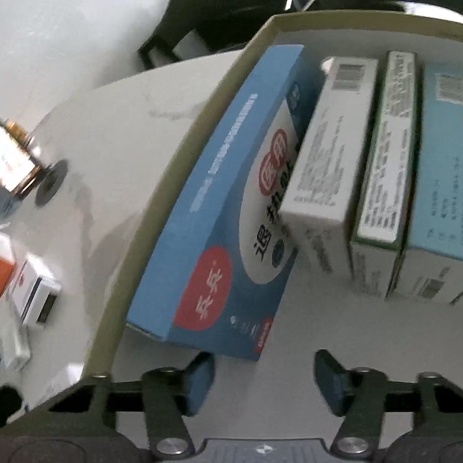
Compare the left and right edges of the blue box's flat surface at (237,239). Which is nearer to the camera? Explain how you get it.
Normal (right, down, forward): [0.84, 0.18, -0.52]
Result: the left edge
